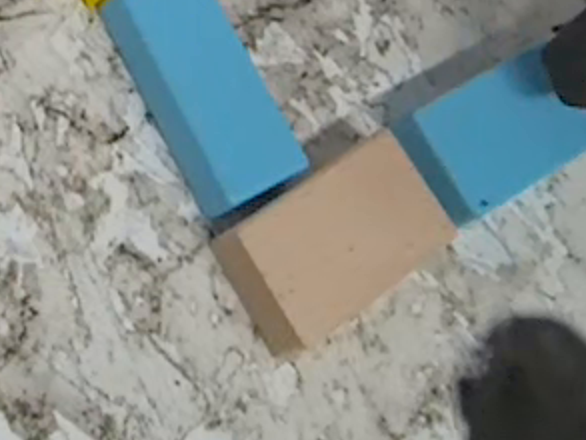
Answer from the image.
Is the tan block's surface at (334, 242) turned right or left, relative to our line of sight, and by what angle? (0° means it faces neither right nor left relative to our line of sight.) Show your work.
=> Normal (right, down, forward): x=0.51, y=-0.29, z=-0.81
Result: Right by 33°
